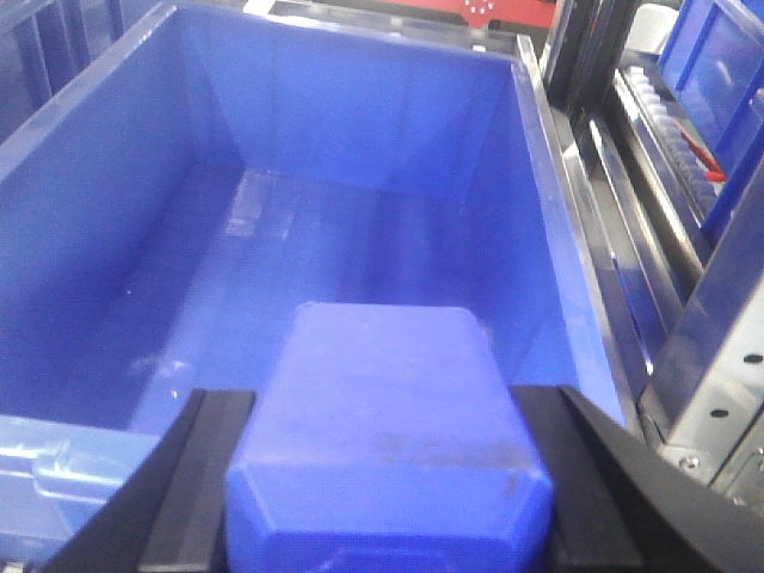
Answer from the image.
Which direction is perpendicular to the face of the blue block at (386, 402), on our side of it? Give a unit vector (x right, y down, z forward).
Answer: x=0.06, y=-0.91, z=-0.40
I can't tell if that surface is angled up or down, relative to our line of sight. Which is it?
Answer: up
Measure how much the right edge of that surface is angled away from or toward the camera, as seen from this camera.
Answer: away from the camera by 6 degrees
